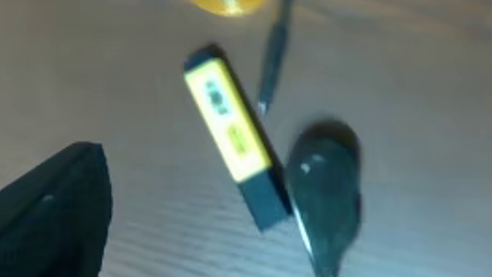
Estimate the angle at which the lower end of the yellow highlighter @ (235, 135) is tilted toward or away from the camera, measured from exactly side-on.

toward by 2 deg

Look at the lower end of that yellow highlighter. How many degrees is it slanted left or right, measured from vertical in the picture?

right by 28 deg

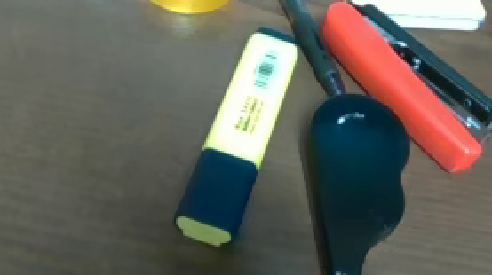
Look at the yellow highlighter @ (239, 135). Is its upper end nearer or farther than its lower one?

farther

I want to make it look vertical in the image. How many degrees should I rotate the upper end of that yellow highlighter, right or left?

turn it left by 20 deg

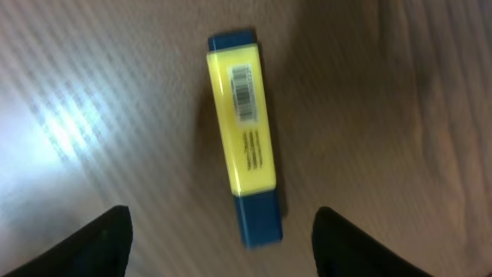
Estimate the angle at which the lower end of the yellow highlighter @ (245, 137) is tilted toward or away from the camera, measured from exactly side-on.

away by 19 deg

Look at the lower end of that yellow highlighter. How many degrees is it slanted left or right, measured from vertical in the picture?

right by 9 deg

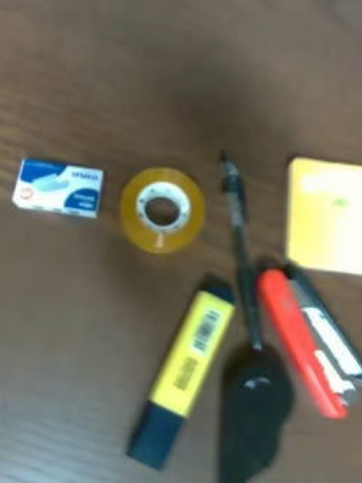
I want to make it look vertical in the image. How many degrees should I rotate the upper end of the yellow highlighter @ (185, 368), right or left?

turn it left by 25 deg

